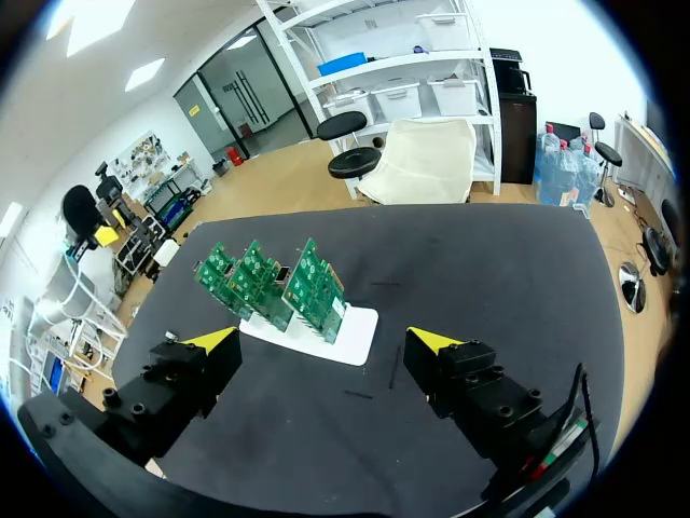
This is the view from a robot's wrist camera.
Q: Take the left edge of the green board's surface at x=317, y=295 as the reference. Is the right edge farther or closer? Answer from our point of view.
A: Farther.
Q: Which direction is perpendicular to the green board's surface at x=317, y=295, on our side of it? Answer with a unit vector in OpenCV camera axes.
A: (0.91, 0.03, -0.41)
